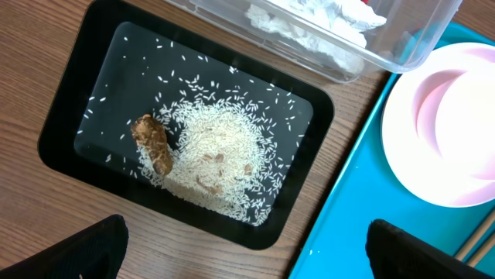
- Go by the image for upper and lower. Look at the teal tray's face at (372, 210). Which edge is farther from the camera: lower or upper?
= the lower edge
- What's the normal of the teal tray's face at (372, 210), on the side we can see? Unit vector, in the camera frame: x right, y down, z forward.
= [0.02, 0.09, -1.00]
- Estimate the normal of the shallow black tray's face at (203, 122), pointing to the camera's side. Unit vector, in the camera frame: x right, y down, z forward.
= [0.03, 0.09, -1.00]
